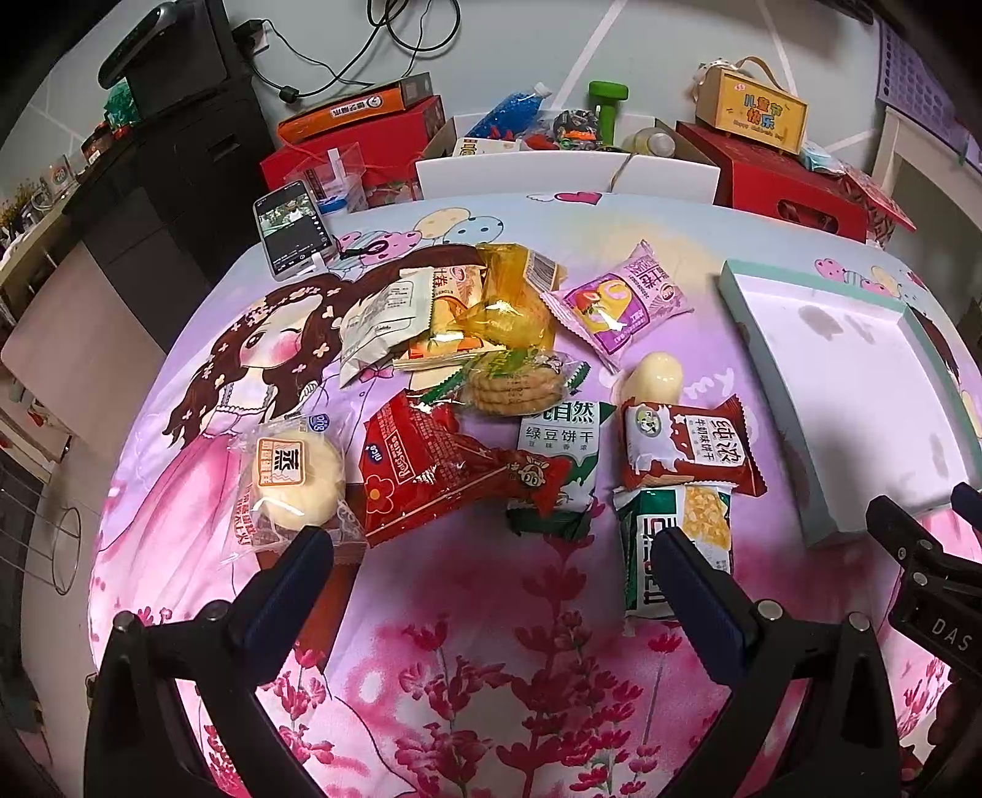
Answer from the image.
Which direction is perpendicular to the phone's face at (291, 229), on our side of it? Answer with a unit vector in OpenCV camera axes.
(0.09, -0.31, -0.95)
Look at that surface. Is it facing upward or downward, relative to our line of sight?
Upward.
